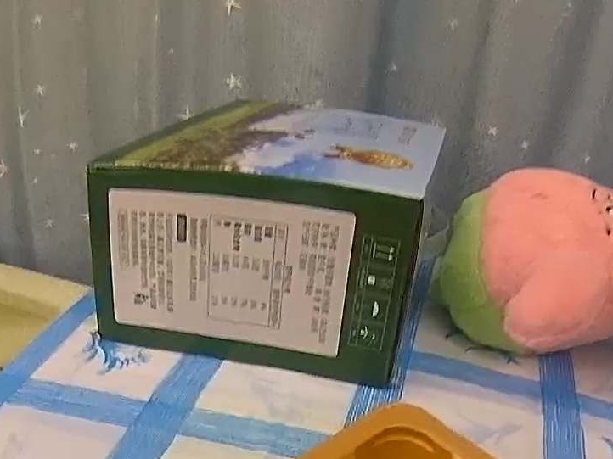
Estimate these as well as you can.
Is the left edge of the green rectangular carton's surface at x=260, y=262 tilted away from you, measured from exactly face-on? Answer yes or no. yes
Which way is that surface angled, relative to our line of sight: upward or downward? down
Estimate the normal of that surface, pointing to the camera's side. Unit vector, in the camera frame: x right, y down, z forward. (-0.24, 0.29, -0.93)
